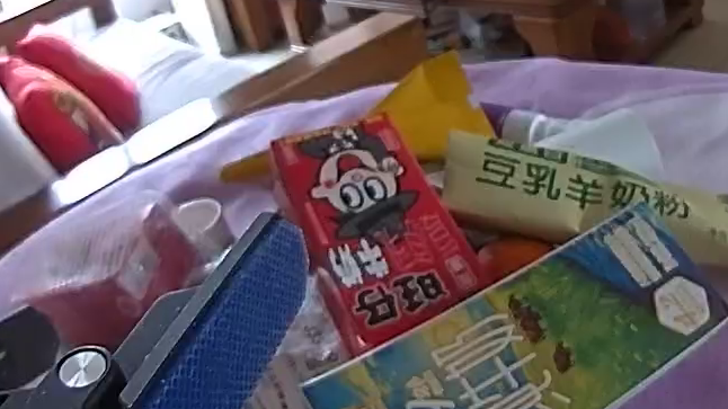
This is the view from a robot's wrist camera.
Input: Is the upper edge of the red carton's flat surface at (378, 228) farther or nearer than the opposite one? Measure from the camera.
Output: farther
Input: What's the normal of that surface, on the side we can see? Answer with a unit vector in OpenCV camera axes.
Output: (0.07, -0.56, -0.83)
